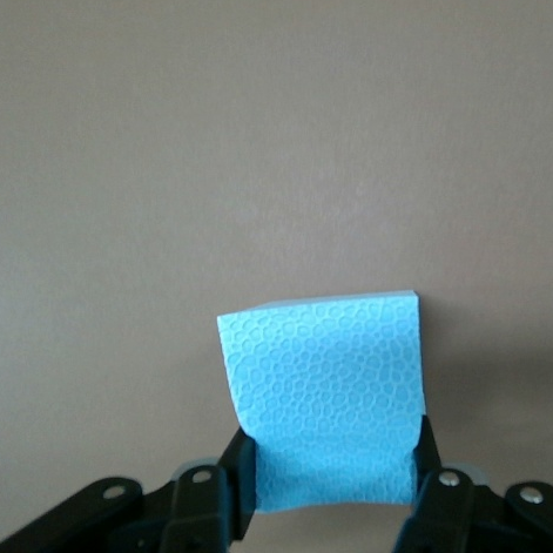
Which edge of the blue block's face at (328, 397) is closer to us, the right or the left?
Right.
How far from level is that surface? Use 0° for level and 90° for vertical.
7 degrees.
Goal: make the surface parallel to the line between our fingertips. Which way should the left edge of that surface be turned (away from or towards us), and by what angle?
Turn it 3 degrees towards us.
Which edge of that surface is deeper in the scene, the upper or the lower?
Lower.
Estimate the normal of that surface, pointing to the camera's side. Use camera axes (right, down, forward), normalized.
(-0.25, 0.08, -0.97)
